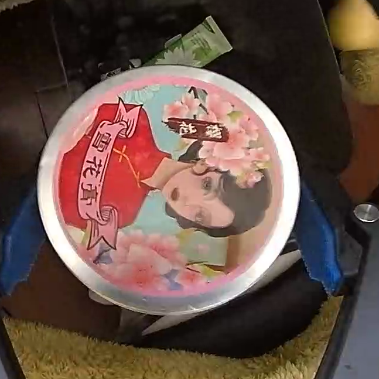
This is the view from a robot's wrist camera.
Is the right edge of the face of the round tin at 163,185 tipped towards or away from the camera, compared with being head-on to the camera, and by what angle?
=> 0 deg
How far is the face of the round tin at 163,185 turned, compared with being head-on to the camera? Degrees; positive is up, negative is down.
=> 14
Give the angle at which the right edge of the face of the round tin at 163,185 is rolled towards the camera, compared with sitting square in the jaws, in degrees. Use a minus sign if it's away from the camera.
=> 0
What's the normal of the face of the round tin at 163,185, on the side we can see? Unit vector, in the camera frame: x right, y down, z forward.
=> x=0.06, y=-0.24, z=-0.97
